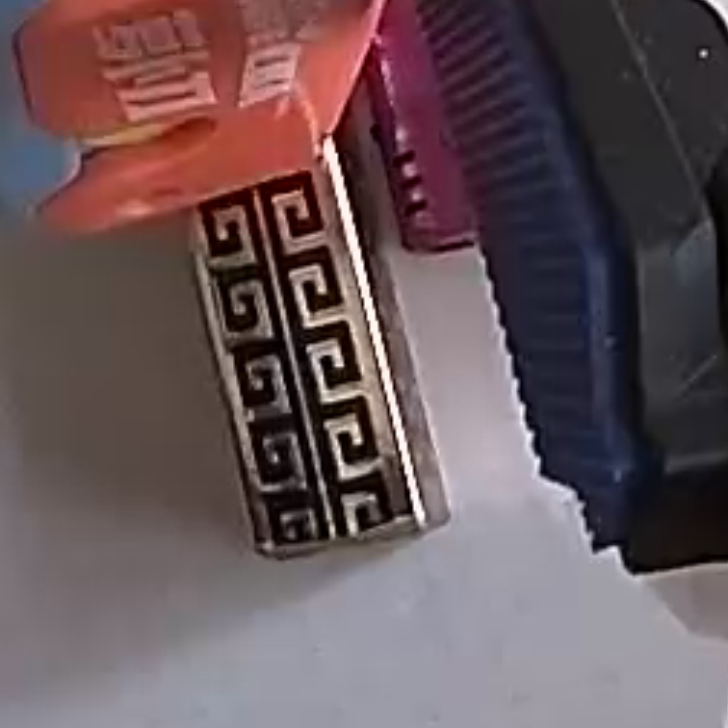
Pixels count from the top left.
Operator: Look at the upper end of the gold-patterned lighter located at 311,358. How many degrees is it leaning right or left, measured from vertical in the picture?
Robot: left by 15°
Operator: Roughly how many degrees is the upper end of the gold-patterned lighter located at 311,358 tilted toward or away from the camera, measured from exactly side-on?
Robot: toward by 2°
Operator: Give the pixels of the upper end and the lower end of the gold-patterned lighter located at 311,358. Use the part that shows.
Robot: 260,162 and 362,552
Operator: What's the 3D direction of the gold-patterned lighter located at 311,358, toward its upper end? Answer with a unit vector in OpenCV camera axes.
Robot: [-0.26, -0.97, -0.04]
